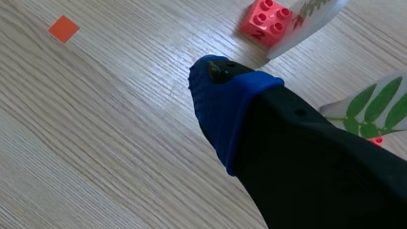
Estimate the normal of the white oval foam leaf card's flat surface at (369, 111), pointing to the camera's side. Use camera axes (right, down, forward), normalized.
(-0.84, -0.46, -0.29)
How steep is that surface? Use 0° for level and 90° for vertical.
87°
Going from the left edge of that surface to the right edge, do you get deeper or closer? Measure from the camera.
closer
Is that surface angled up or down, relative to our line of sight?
up
